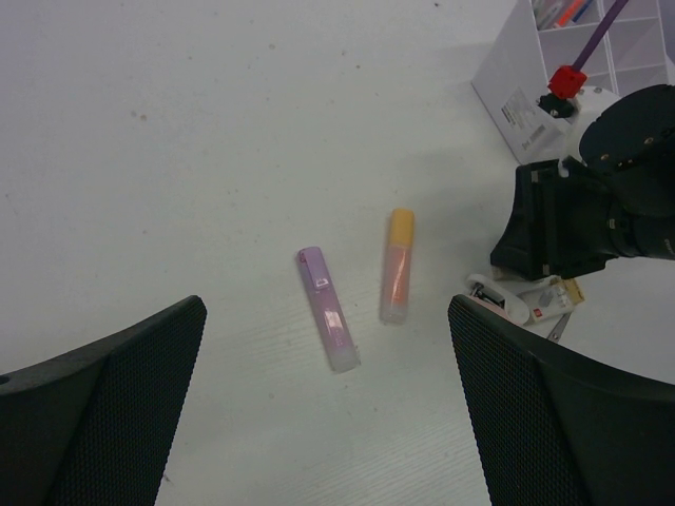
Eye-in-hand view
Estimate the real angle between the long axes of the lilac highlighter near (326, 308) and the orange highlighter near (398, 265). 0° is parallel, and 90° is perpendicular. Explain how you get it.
Ends: upper (305, 248); lower (347, 370)
Axis, lower to upper (right, down, forward): [-0.33, -0.92, 0.23]
Other ends: upper (403, 208); lower (393, 322)
Other axis, lower to upper: [0.13, -0.93, 0.34]
Result: 27°
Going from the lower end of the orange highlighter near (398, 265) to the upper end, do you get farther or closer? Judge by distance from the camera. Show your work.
Ends: upper (403, 208); lower (393, 322)
Axis, lower to upper (right, down, forward): [0.13, -0.93, 0.34]
Result: farther
